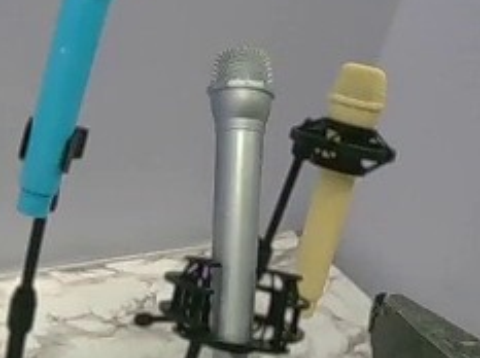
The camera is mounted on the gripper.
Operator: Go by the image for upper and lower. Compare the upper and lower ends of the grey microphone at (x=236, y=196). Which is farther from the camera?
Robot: upper
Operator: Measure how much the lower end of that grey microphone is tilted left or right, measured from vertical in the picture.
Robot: 2° left
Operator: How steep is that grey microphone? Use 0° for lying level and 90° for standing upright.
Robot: 49°
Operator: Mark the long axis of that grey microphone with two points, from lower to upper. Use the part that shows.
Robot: (x=231, y=342) and (x=242, y=48)
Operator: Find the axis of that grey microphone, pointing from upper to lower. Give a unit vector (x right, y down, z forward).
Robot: x=-0.03, y=0.98, z=-0.20
